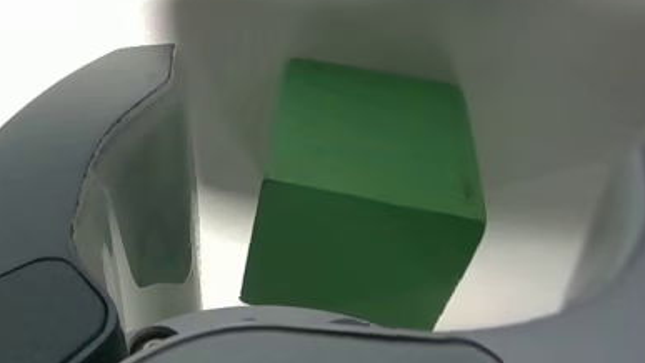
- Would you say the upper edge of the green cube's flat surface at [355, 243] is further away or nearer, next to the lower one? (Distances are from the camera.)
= nearer
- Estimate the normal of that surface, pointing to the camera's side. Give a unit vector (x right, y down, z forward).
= [-0.01, 0.58, -0.81]
